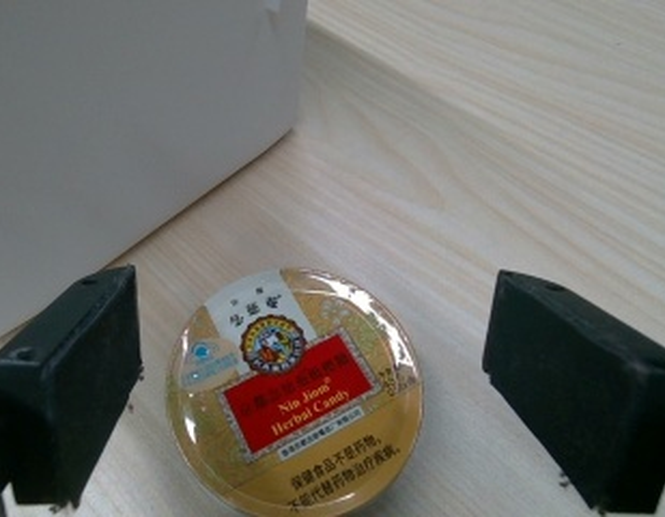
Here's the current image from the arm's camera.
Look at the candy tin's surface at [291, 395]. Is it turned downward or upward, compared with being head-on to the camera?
Upward
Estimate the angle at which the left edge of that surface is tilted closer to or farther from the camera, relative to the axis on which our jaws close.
3° farther from the camera
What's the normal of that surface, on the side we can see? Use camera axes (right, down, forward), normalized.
(0.07, -0.52, -0.85)
